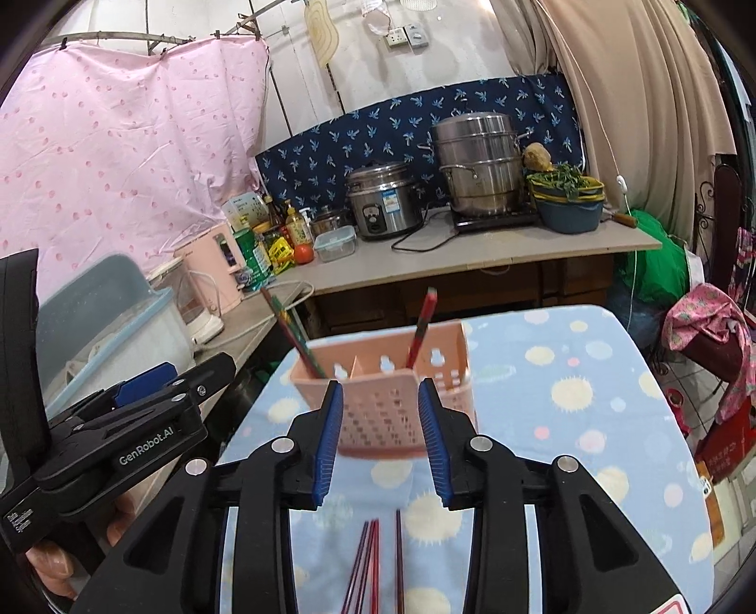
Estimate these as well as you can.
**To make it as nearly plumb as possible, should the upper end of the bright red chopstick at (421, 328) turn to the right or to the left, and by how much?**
turn it 27° left

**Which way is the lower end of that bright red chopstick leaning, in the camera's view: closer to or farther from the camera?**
farther

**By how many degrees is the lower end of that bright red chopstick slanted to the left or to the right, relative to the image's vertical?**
18° left

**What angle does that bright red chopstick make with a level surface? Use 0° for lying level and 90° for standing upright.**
63°

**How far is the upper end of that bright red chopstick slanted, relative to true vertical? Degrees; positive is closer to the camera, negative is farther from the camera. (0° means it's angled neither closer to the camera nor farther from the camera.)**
5

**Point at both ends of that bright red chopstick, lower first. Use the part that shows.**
(408, 368) and (434, 288)

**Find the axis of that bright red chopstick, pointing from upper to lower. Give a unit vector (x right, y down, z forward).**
(-0.17, 0.84, 0.52)

